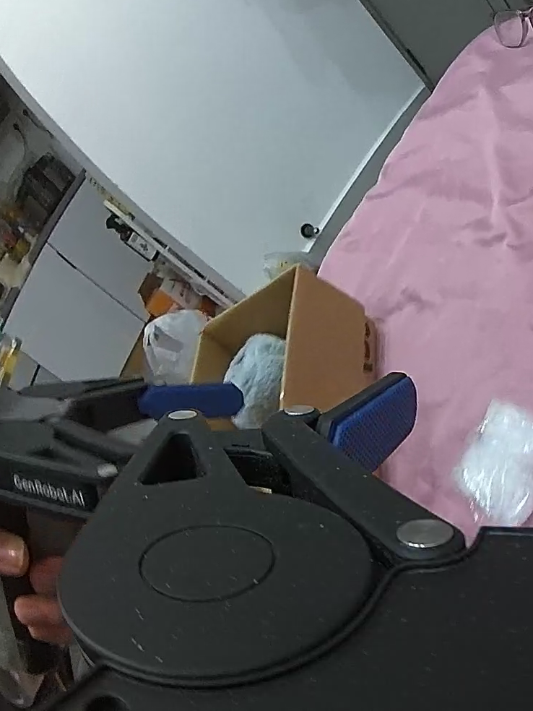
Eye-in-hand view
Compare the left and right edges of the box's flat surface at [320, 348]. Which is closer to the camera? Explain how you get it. Normal (right, down, forward): (0.55, -0.38, -0.74)
Result: left
